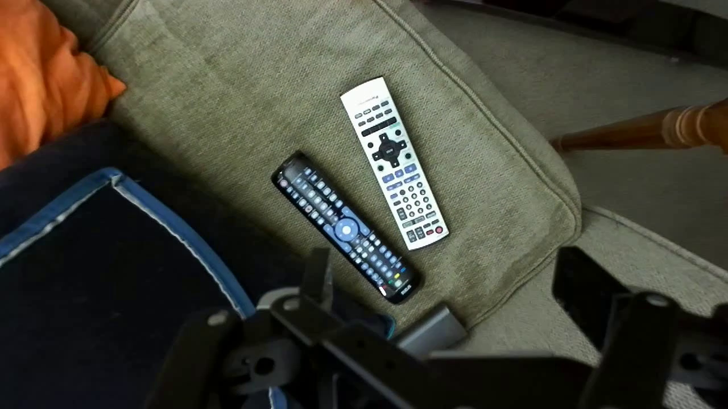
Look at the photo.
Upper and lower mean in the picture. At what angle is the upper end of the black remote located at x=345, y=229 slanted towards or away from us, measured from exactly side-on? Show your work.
Ends: upper x=282, y=163; lower x=408, y=296
Axis, lower to upper (right, down, forward): x=-0.68, y=-0.73, z=-0.08
Result: 6° towards
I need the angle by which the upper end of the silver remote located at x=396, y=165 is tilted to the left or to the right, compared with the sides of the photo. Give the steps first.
Ends: upper x=360, y=84; lower x=430, y=243
Result: 24° left
